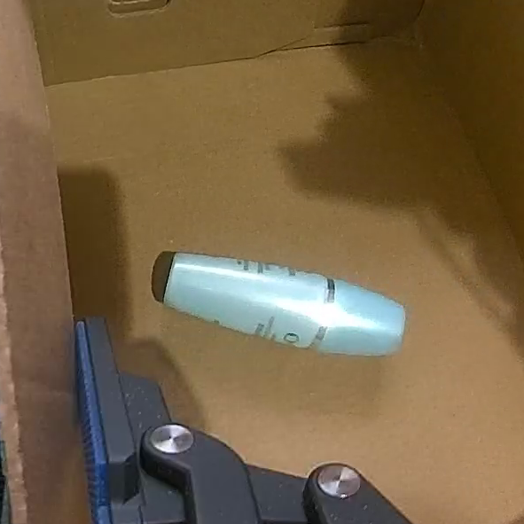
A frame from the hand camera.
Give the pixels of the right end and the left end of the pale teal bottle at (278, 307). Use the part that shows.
(404, 335) and (152, 276)
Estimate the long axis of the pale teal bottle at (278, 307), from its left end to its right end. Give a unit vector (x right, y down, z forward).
x=0.97, y=0.23, z=0.11
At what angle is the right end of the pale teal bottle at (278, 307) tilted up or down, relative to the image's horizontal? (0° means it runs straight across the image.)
13 degrees down
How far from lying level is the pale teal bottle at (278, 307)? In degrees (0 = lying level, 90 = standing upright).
5 degrees
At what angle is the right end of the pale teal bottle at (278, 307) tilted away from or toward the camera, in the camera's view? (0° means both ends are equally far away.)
10 degrees away
